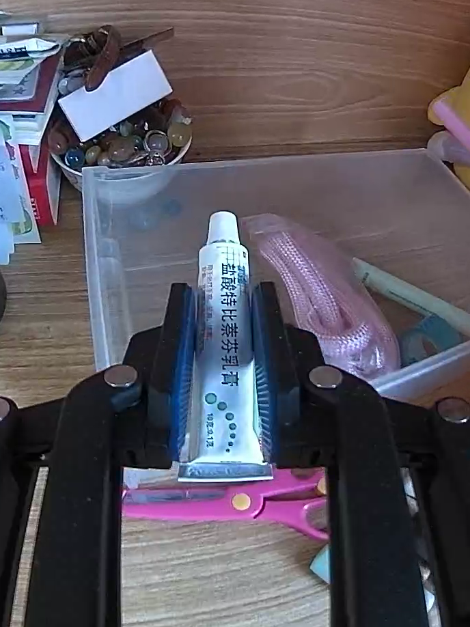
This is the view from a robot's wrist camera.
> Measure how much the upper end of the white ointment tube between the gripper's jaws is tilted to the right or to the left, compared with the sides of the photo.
0°
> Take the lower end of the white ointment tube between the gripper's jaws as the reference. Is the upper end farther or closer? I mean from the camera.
farther
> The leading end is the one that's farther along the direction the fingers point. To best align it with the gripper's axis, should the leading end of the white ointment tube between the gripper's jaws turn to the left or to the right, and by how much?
0°
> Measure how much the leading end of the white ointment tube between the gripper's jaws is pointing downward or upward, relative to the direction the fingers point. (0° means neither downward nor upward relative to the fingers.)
22° up
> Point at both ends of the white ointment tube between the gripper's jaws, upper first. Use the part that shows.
(224,211) and (223,483)
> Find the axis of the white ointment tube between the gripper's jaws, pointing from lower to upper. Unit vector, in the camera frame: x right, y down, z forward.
[-0.01, -0.80, 0.60]
